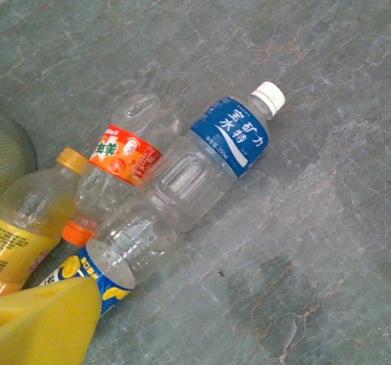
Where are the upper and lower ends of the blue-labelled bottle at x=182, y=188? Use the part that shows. x=275, y=85 and x=74, y=307
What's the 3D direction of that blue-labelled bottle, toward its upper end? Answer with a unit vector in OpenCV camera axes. [0.67, -0.75, -0.01]
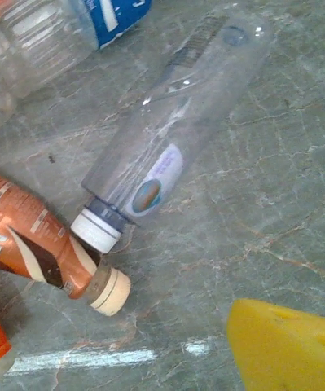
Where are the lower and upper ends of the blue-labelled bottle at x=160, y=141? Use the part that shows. x=84, y=240 and x=257, y=15
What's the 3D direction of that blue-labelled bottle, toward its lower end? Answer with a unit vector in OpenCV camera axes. [-0.59, 0.80, -0.13]
